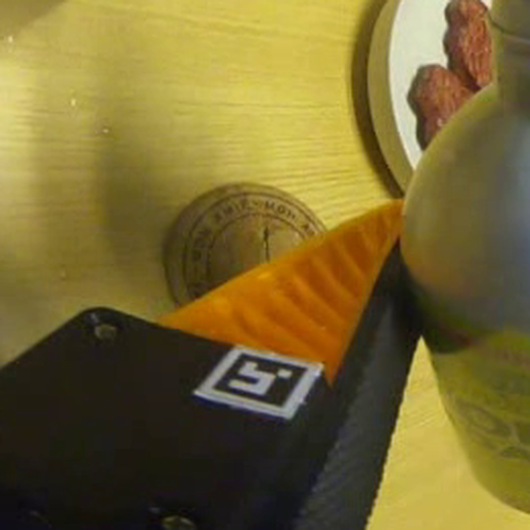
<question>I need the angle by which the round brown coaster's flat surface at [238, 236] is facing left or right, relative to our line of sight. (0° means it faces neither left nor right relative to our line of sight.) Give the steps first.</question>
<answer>Normal (right, down, forward): x=0.55, y=-0.08, z=-0.83
Result: 32° right.</answer>
